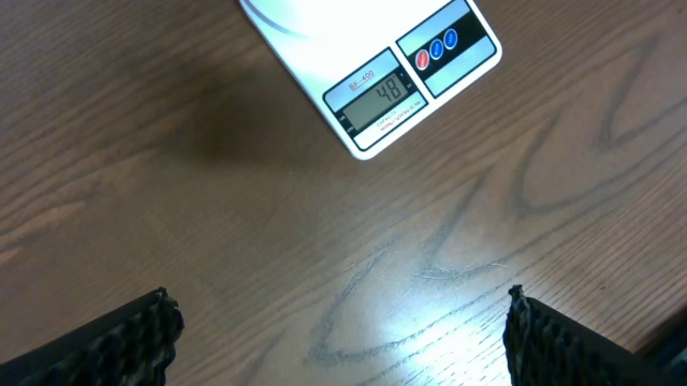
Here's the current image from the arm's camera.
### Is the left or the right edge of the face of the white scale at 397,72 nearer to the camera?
the left edge

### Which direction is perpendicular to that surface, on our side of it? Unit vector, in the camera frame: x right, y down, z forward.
[0.09, 0.04, -0.99]

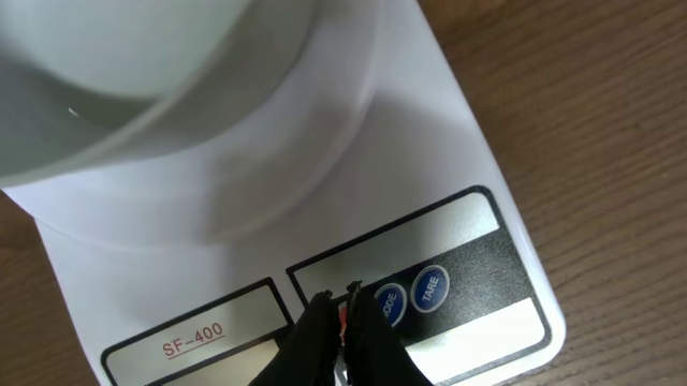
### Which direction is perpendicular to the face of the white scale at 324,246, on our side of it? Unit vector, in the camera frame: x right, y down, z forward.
[-0.08, 0.04, -1.00]

